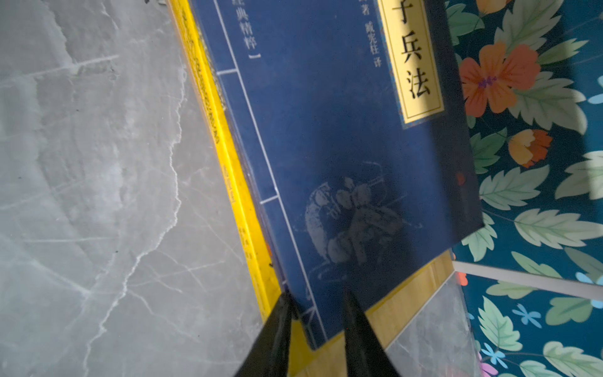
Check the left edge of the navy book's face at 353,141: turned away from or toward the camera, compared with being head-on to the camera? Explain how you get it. Normal (right, down, forward): x=0.33, y=0.01, z=-0.94
Result: Toward the camera
